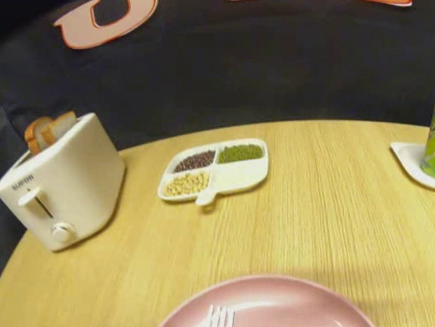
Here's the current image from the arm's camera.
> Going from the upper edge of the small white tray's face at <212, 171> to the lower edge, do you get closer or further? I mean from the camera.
closer
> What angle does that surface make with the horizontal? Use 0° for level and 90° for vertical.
2 degrees
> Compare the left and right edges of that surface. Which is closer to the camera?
the right edge
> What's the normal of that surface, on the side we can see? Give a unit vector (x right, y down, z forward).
x=-0.24, y=-0.84, z=-0.49
